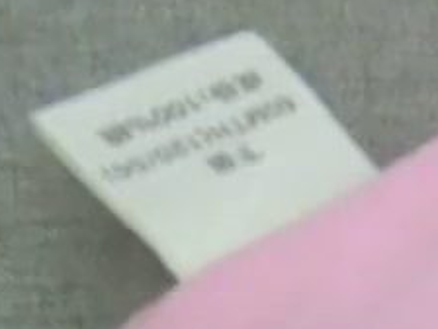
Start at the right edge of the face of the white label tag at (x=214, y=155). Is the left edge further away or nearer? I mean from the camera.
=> Nearer
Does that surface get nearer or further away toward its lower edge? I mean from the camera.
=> Nearer
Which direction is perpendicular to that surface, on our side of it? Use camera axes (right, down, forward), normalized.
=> (0.17, -0.57, -0.80)
